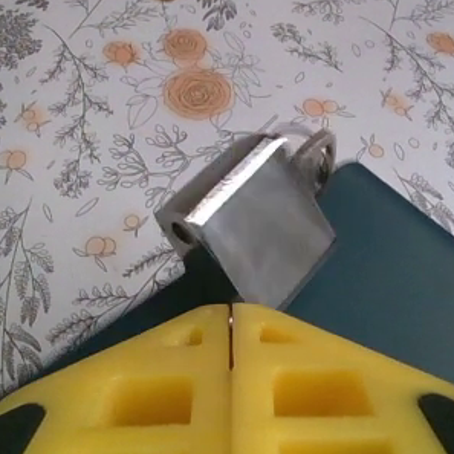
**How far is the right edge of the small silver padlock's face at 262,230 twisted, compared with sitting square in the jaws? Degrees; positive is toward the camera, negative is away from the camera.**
-39

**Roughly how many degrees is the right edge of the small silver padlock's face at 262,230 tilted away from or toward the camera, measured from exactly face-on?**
Away from the camera by 42°.

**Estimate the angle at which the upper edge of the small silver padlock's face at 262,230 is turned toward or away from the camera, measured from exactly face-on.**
Toward the camera by 3°.

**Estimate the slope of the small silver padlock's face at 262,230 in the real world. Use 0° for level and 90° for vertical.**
47°.

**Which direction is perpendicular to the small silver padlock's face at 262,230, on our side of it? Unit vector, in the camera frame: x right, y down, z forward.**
(0.62, 0.04, -0.78)

